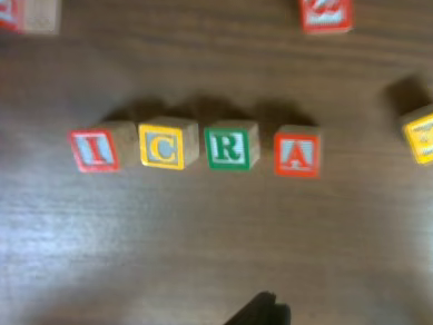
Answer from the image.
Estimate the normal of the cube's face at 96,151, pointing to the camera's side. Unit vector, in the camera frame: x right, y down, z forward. x=-0.35, y=0.33, z=-0.88
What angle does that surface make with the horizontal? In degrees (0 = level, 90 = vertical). 2°.
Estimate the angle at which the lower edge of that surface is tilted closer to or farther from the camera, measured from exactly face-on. 22° farther.
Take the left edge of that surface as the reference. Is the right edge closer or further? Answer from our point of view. Closer.
